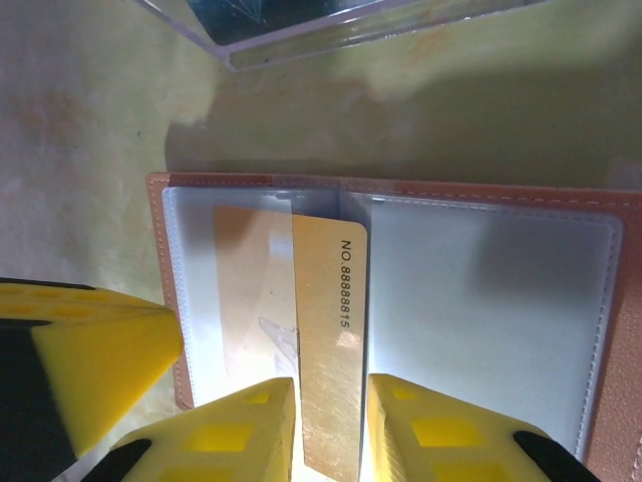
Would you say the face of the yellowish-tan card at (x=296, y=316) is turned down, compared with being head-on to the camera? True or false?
True.
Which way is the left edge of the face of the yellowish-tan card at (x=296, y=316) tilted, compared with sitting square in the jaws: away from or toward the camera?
Away.
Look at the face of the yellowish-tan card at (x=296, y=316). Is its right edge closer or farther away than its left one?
Closer.
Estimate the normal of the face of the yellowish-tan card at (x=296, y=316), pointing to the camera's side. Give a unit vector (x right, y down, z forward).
x=-0.54, y=0.24, z=-0.81
